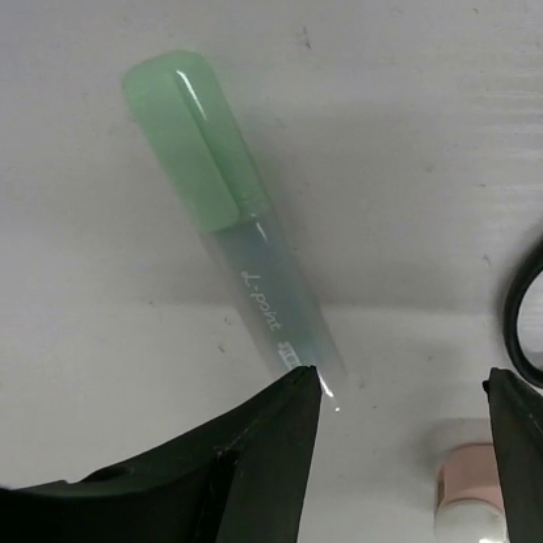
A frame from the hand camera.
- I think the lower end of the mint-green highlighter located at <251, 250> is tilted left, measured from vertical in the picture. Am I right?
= no
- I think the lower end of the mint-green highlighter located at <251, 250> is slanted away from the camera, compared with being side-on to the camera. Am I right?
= yes
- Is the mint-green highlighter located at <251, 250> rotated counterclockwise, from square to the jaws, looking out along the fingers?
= yes
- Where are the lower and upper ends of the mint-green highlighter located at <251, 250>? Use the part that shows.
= <333, 412> and <155, 57>
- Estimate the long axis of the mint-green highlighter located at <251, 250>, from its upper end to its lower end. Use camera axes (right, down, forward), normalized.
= x=0.40, y=0.86, z=0.30
